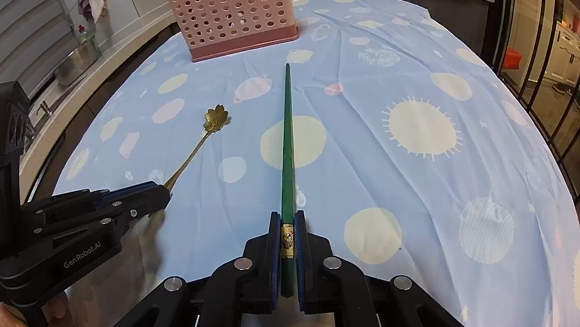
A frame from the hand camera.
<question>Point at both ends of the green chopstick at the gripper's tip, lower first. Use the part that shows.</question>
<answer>(288,297) and (287,63)</answer>
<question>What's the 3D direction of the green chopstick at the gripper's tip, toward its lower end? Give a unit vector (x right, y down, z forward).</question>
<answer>x=0.01, y=0.75, z=-0.67</answer>
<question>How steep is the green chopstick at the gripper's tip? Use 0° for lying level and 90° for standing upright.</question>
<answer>4°</answer>
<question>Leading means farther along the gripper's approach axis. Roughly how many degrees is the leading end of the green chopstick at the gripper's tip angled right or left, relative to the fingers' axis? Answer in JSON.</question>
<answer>{"direction": "none", "degrees": 0}</answer>
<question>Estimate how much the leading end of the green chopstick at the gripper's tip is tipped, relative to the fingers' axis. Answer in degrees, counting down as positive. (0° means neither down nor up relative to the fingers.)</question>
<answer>-33</answer>
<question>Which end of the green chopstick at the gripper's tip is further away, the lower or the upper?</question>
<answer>The upper end</answer>
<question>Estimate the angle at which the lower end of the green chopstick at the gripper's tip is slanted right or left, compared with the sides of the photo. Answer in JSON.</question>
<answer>{"direction": "none", "degrees": 0}</answer>
